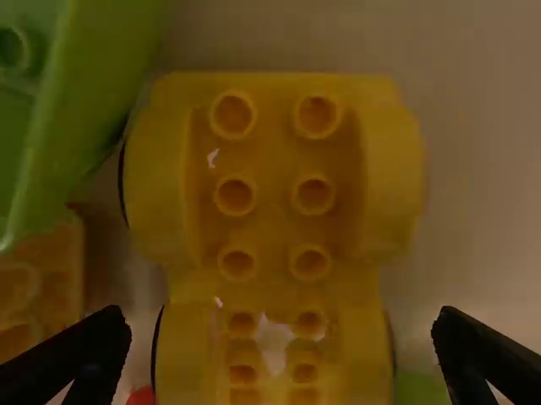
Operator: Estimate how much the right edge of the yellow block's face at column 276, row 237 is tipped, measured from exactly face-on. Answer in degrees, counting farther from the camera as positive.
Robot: 1
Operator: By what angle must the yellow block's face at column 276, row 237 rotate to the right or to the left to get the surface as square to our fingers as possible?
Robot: Turn it 1° to the left.
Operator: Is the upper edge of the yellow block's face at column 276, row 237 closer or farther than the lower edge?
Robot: Closer.
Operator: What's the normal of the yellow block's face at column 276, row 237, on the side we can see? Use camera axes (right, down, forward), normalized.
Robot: x=0.00, y=0.29, z=-0.96
